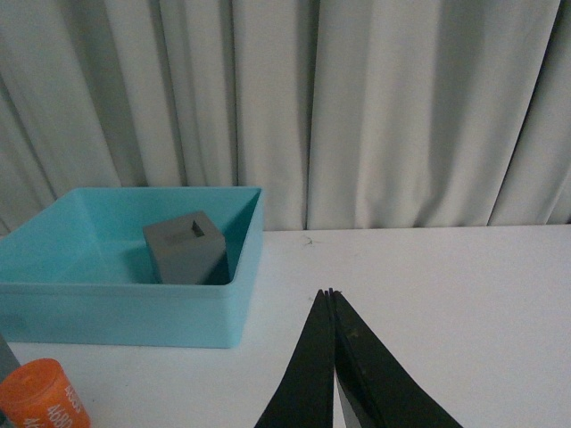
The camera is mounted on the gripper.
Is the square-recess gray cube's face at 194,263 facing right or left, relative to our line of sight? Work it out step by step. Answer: Normal (right, down, forward): x=0.49, y=0.42, z=-0.77
Result: right
